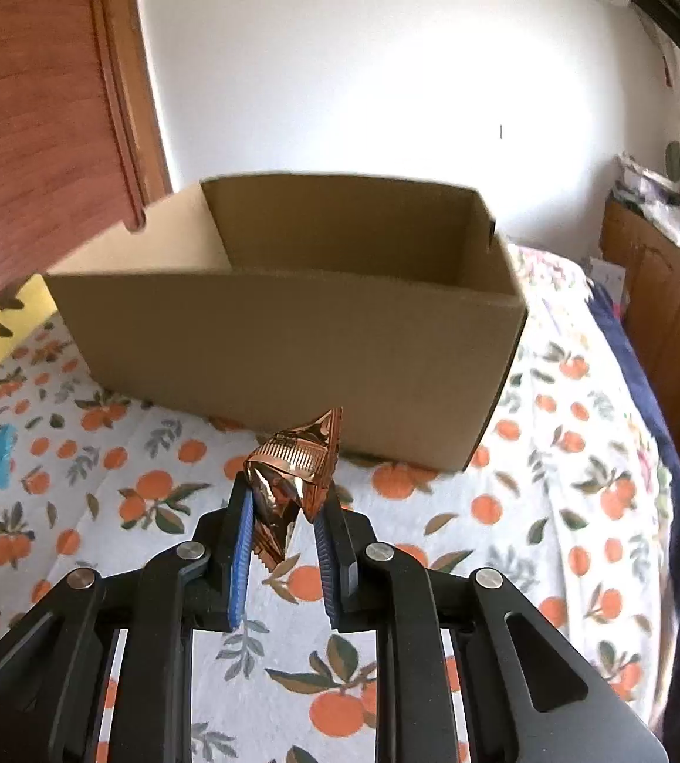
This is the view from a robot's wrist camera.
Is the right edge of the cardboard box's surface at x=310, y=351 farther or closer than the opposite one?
Closer
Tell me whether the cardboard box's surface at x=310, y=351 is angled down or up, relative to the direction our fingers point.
Down
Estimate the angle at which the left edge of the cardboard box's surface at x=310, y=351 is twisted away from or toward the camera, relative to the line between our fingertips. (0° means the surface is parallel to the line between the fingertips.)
Away from the camera by 20°
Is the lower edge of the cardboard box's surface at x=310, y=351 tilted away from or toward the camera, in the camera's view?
Away from the camera
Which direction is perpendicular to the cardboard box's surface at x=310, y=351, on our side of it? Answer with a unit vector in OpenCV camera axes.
[-0.24, 0.69, -0.69]
